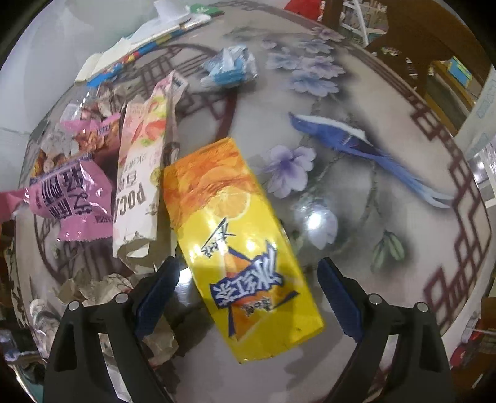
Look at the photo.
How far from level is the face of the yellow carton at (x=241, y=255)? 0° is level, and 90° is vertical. 3 deg
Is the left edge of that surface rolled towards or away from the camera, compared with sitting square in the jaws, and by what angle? away from the camera by 6 deg
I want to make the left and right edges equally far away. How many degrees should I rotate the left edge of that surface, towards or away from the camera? turn it towards the camera by 7 deg
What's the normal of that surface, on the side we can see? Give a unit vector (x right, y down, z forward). x=-0.10, y=-0.24, z=-0.97
